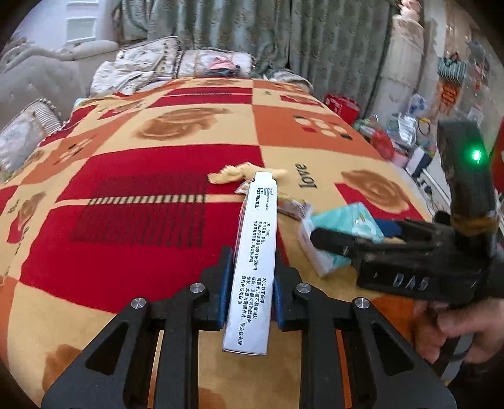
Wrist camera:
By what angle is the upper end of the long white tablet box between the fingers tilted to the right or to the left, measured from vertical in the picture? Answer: right by 6 degrees
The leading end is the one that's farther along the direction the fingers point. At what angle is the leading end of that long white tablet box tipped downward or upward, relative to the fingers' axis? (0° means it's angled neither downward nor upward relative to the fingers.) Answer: up by 36 degrees
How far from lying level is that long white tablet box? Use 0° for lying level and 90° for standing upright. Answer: 7 degrees
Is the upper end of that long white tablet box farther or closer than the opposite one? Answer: farther
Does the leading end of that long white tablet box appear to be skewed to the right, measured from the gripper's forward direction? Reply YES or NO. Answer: YES
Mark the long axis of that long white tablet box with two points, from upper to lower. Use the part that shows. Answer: 264,172 and 244,353
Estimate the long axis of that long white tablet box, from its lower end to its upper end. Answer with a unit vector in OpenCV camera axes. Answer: [0.10, -0.78, 0.62]
